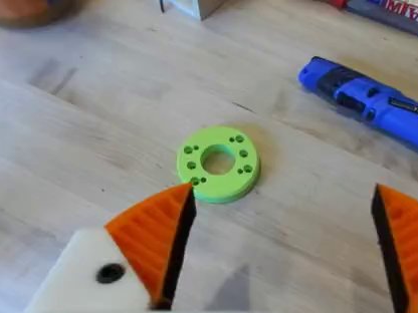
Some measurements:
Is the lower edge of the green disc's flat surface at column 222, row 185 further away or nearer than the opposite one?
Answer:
nearer
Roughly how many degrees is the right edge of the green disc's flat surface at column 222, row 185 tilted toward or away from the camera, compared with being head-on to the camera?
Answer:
toward by 5 degrees
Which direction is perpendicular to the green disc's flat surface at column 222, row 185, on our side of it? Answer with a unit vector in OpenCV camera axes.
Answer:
(-0.12, -0.46, -0.88)
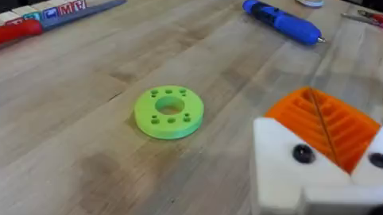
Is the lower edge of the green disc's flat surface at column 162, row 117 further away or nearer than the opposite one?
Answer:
nearer
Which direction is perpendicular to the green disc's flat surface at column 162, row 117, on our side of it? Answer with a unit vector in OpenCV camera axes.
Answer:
(0.05, -0.73, -0.68)
